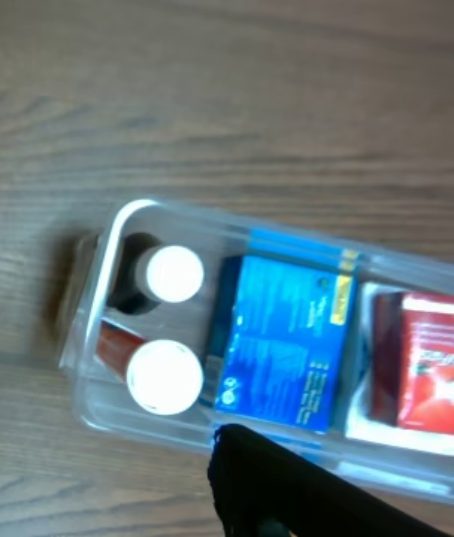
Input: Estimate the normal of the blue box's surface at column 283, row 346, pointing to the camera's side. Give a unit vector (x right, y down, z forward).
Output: x=0.46, y=-0.03, z=-0.89
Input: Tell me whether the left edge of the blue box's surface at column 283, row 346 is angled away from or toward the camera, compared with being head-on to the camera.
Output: toward
